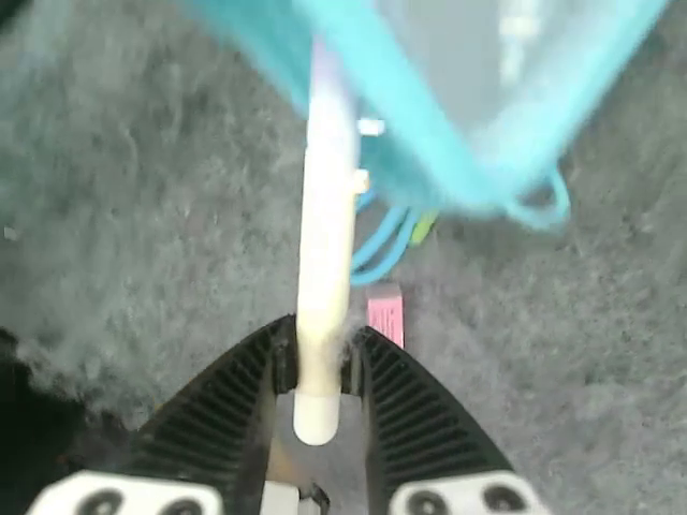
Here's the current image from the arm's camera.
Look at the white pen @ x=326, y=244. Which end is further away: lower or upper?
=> The lower end.
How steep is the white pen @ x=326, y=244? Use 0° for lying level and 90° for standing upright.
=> 7°.
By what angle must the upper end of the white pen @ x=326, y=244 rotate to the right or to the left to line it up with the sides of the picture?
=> Turn it to the left by 3°.
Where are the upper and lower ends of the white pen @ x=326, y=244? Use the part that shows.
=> x=337, y=40 and x=315, y=444
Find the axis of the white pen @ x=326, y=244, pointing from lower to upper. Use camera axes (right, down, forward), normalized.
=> (0.06, -0.96, -0.27)
